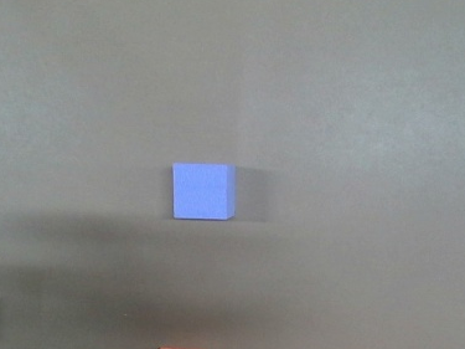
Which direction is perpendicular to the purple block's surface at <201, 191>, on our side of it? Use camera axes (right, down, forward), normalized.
(-0.15, 0.03, -0.99)
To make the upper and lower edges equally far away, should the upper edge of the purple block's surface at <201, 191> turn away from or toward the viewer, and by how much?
Turn it away from the viewer by 4 deg
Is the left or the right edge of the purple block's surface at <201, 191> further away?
Left
